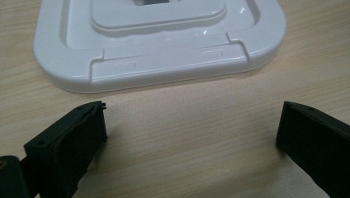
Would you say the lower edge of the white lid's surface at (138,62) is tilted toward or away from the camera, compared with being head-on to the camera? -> toward the camera
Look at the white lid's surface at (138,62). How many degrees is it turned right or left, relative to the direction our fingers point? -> 0°
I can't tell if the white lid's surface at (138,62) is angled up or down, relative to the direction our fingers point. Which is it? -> up
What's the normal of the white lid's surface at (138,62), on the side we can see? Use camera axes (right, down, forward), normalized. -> x=0.00, y=-0.40, z=-0.92
